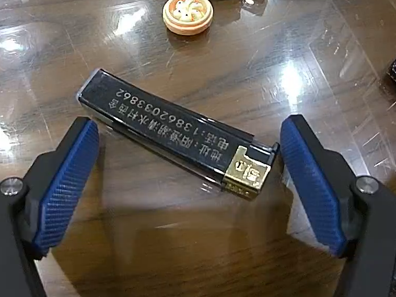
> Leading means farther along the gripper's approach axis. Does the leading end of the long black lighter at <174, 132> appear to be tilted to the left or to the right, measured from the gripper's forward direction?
left
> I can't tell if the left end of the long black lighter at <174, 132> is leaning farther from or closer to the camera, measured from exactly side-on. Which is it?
farther
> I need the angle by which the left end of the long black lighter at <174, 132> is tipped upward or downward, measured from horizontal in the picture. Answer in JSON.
{"direction": "up", "degrees": 27}
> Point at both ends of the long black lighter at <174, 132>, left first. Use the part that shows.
<83, 82> and <269, 176>
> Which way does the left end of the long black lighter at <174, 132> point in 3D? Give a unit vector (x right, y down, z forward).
(-0.89, -0.44, 0.12)
